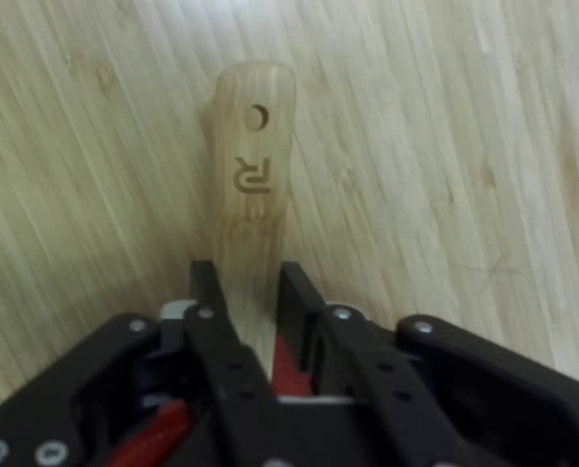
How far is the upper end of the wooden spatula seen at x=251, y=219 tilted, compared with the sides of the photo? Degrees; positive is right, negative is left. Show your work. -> Ends: upper x=252, y=62; lower x=251, y=372
Result: 0
